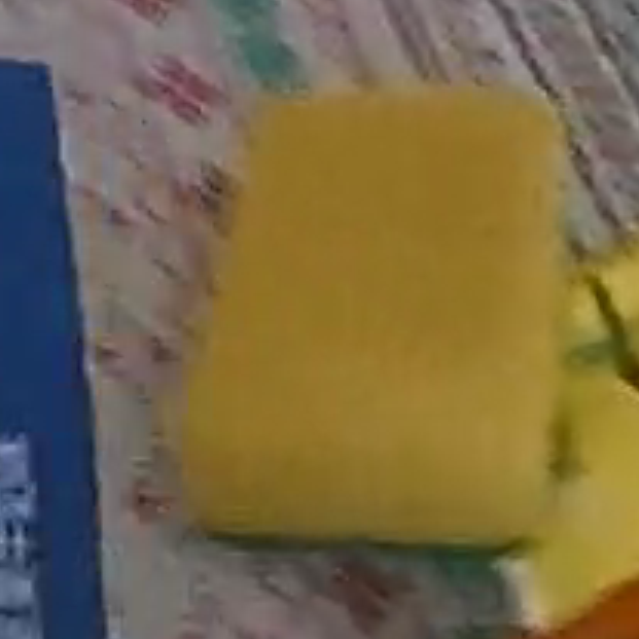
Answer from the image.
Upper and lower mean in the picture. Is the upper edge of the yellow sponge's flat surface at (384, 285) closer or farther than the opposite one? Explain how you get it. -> Normal (right, down, forward): x=-0.08, y=-0.67, z=-0.73
Result: Farther.
